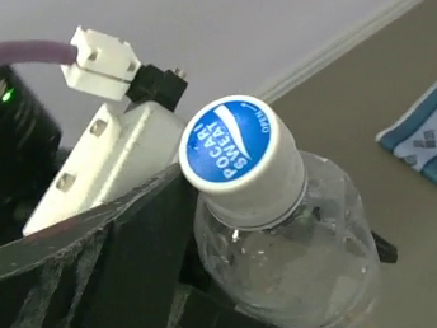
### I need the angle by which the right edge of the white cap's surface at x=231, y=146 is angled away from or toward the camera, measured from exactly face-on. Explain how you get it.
Normal (right, down, forward): x=-0.36, y=-0.41, z=-0.84
Result: 22 deg toward

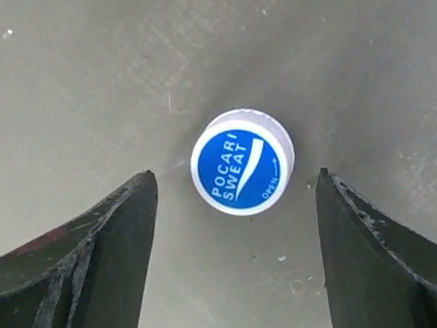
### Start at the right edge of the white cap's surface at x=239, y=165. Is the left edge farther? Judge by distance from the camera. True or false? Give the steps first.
Normal (right, down, forward): x=-0.20, y=0.30, z=-0.93
Result: true

